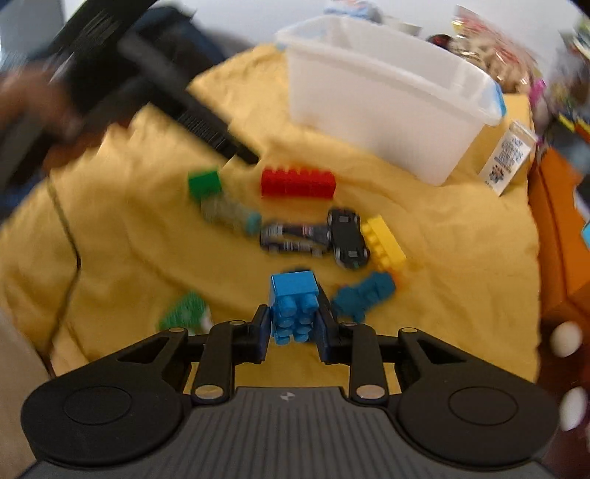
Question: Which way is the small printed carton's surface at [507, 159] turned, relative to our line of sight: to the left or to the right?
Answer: Left

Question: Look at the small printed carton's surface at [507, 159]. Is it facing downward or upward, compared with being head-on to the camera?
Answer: Down

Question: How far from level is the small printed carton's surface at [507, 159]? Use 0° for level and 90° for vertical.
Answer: 87 degrees

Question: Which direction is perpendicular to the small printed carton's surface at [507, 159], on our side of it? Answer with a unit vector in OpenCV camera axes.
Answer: x=-0.79, y=0.42, z=-0.44

